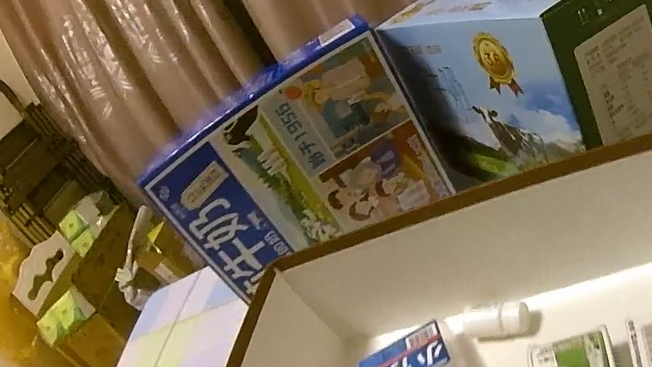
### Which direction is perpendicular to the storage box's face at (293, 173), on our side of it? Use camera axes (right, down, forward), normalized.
x=0.07, y=0.42, z=-0.91

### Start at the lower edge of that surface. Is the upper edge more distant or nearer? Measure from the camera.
Nearer

